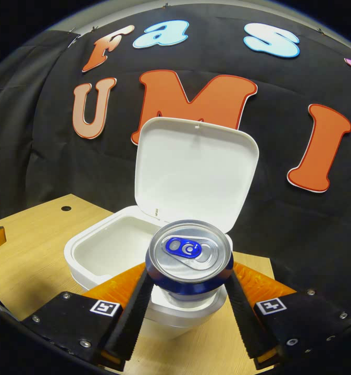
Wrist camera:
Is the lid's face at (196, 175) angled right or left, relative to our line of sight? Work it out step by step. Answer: Normal (right, down, forward): [-0.41, 0.30, -0.86]
Result: Left.
